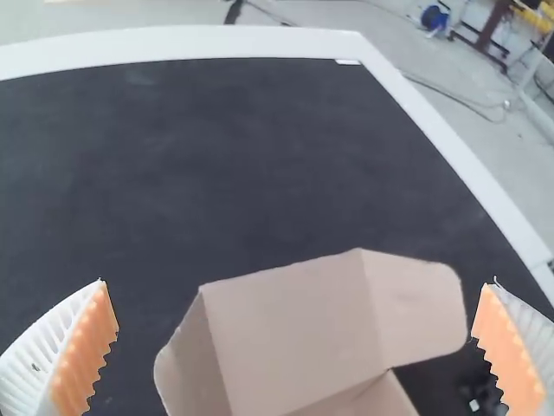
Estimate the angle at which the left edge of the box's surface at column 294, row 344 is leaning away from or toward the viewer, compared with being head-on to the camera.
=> Toward by 31 deg.
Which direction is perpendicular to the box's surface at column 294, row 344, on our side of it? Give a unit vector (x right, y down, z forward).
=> x=0.48, y=-0.18, z=-0.86
